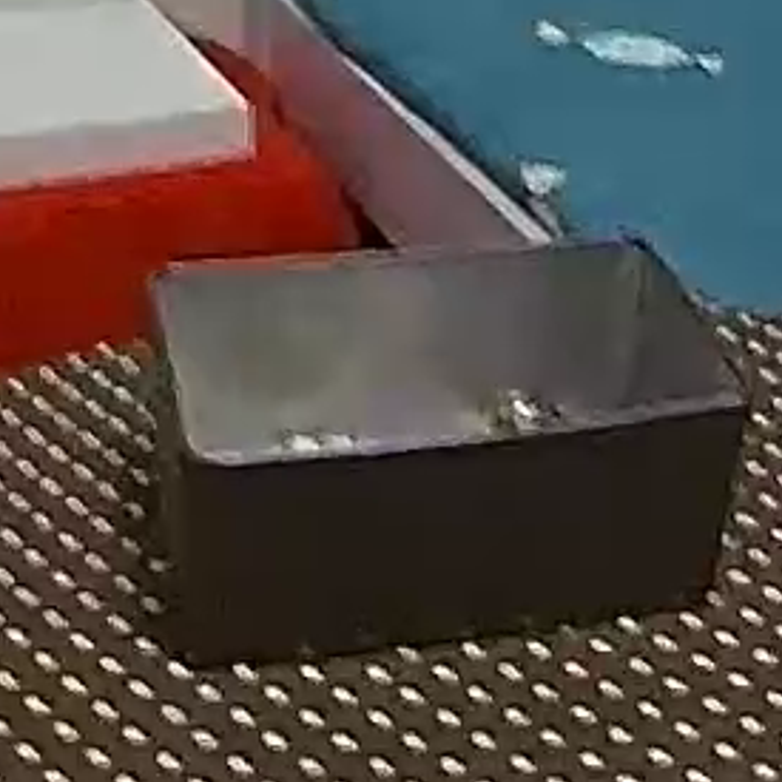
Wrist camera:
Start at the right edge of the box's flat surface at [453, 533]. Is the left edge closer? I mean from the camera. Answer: yep
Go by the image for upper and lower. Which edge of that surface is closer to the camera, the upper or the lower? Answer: upper
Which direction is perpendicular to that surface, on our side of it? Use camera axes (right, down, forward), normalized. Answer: x=0.22, y=0.53, z=-0.82
